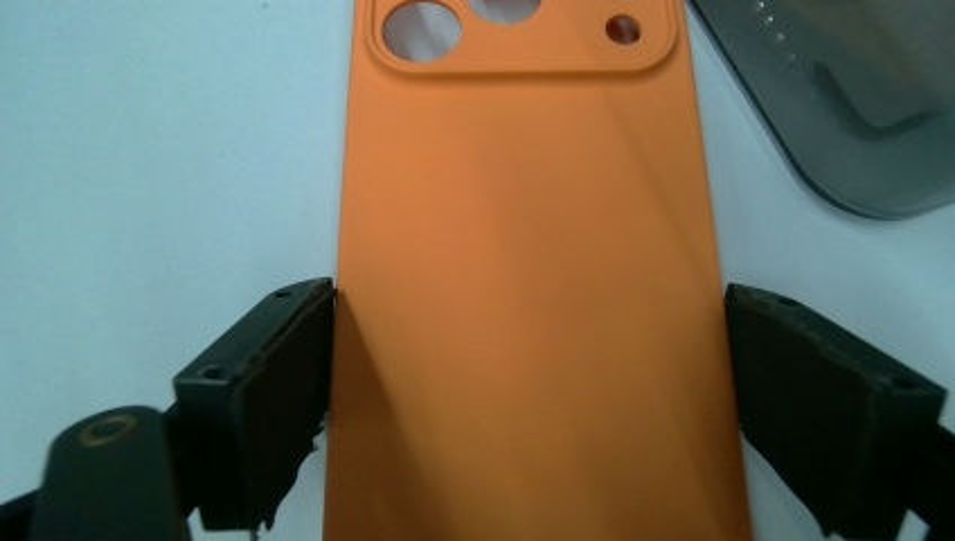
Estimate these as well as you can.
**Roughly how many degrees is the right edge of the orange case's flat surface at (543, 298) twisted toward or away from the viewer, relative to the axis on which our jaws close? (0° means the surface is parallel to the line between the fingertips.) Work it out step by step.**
Normal (right, down, forward): [-0.01, -0.24, -0.97]
Line between the fingertips: [1.00, 0.01, 0.01]
Result: 1° toward.

